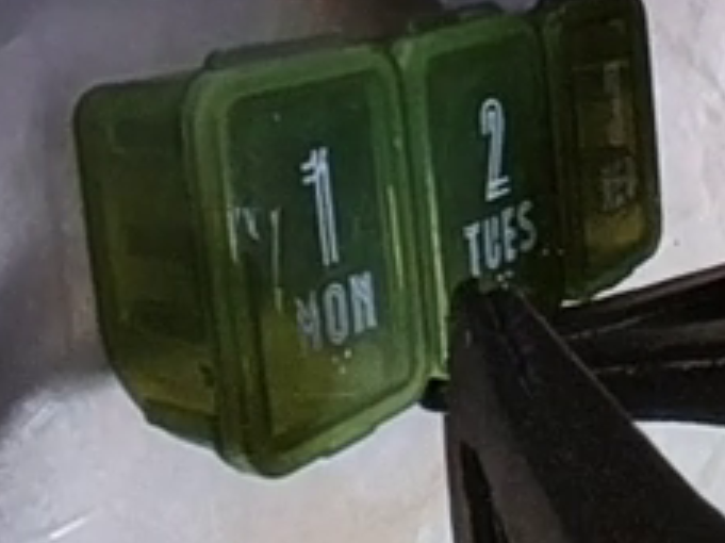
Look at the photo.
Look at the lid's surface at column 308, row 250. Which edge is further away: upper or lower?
The lower edge
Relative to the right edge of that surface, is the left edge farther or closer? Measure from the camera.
Closer
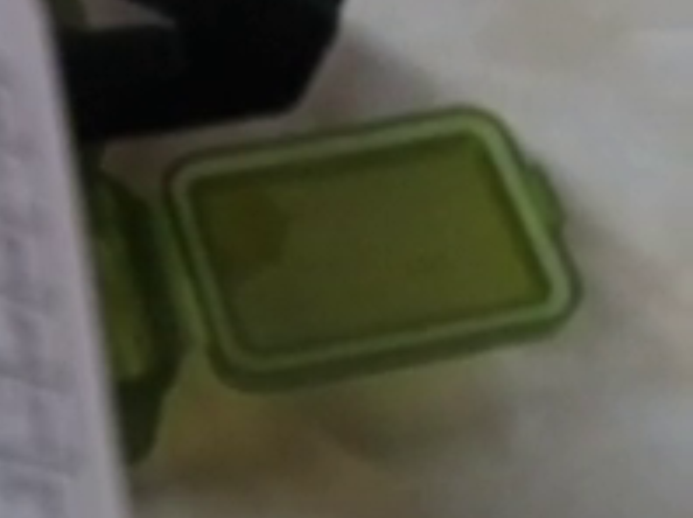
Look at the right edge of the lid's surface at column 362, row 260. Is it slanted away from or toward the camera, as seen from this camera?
Away from the camera
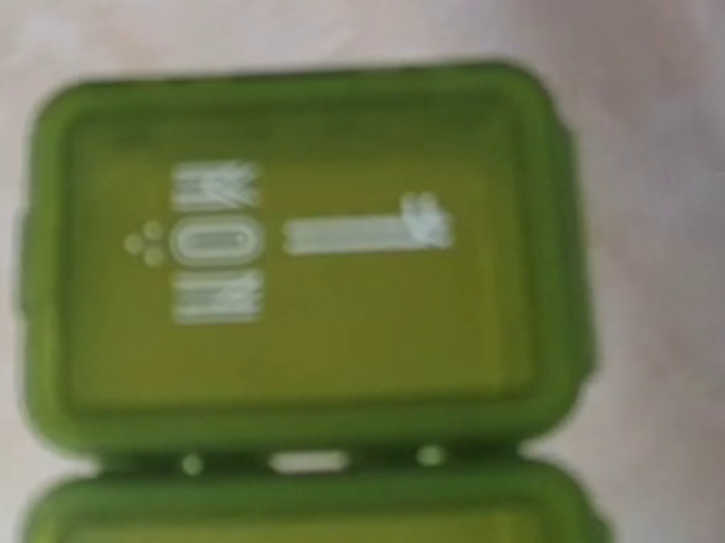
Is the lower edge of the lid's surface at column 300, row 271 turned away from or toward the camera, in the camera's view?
Toward the camera
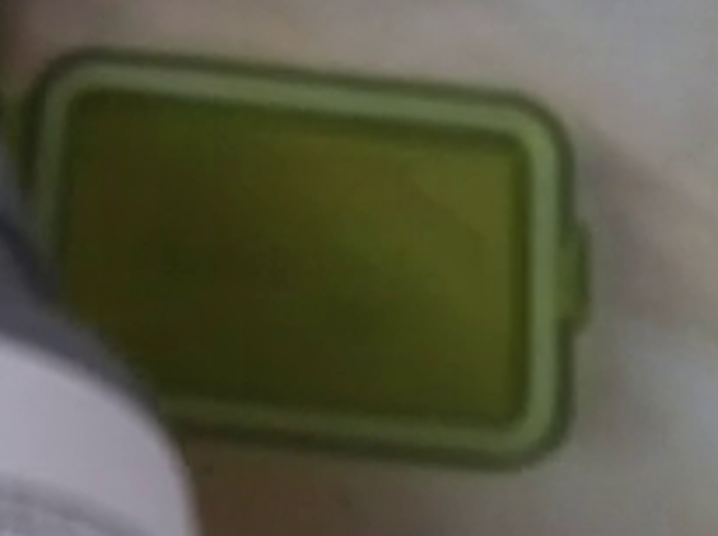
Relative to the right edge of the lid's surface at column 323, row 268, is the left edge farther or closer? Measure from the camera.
Closer
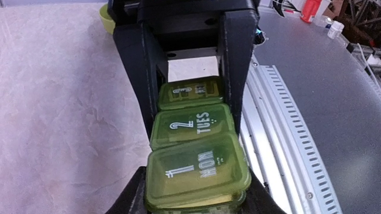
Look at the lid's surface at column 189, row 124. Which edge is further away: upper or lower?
The upper edge
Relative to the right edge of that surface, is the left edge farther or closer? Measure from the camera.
Farther
